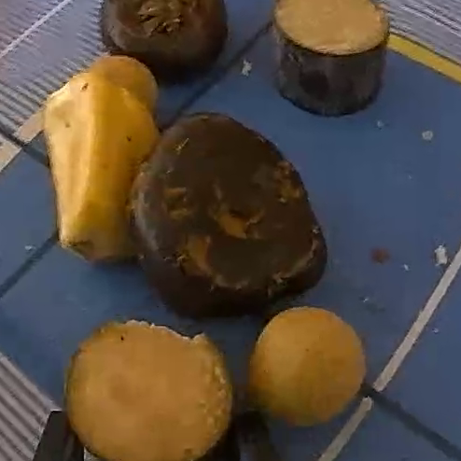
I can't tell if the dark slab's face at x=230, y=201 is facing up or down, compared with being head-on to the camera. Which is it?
up
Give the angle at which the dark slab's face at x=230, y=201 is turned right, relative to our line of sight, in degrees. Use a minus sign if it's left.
21
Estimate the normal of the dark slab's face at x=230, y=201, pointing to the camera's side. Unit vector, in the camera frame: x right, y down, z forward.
(0.34, -0.32, -0.89)
